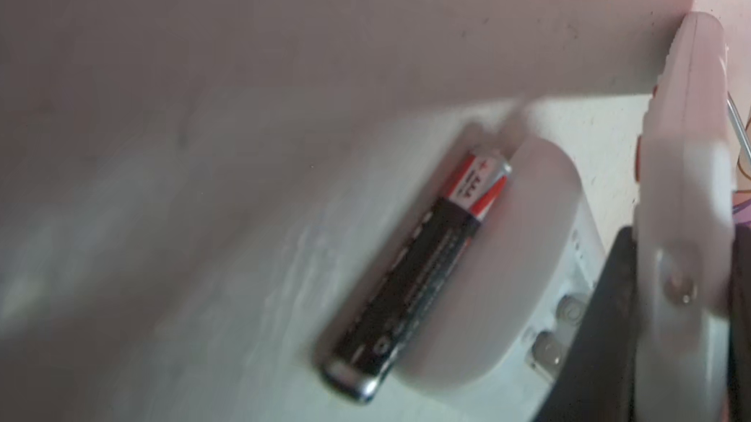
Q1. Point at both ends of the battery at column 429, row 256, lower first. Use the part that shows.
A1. column 340, row 392 and column 497, row 151

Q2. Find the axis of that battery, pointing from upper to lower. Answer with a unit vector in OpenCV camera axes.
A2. [-0.57, 0.82, -0.06]

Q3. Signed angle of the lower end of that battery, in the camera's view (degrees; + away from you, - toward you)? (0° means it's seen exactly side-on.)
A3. -3

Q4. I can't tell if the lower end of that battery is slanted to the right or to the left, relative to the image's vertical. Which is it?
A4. To the left

